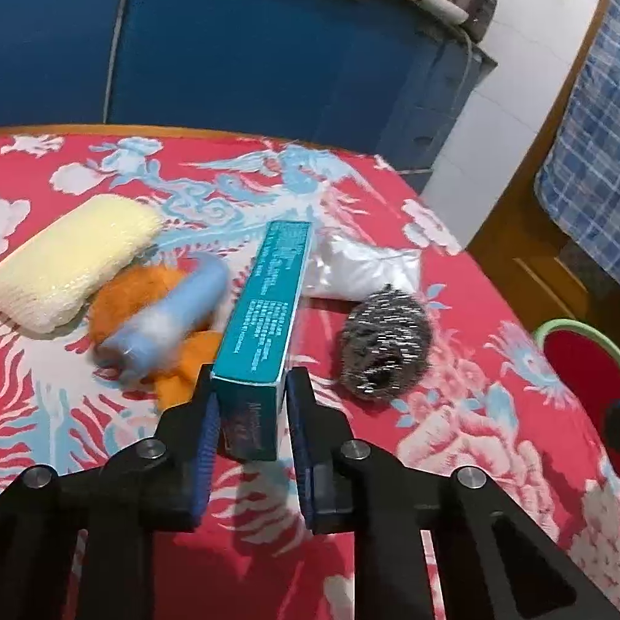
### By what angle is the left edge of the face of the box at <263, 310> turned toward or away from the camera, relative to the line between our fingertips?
away by 1 deg

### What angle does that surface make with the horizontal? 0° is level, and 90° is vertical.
17 deg

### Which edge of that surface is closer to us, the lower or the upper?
lower

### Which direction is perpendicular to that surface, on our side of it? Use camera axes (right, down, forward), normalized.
x=0.08, y=-0.73, z=-0.68

